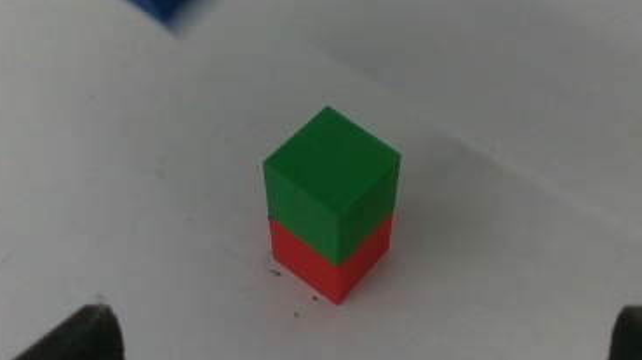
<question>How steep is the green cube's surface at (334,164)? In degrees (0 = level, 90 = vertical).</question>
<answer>3 degrees</answer>
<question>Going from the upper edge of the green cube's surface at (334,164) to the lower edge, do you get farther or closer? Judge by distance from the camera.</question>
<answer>closer</answer>
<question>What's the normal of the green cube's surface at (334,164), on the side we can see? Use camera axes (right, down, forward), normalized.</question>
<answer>[0.01, -0.55, -0.83]</answer>
